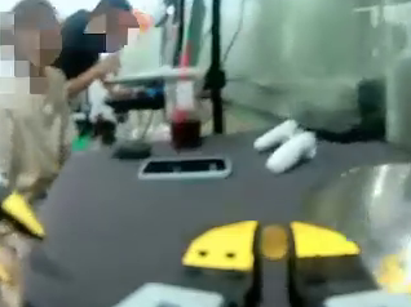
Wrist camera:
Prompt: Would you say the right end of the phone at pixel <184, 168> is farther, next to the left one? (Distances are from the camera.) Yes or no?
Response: No.

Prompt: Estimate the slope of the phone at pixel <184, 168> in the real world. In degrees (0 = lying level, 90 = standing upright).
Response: 0 degrees.

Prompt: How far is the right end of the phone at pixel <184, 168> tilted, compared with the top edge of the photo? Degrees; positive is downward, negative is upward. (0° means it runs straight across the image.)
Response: -1

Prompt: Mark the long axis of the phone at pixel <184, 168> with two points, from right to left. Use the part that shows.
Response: <230, 166> and <138, 168>

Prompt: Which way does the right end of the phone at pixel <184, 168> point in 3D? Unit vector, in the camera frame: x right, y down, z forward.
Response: [0.99, -0.04, -0.13]

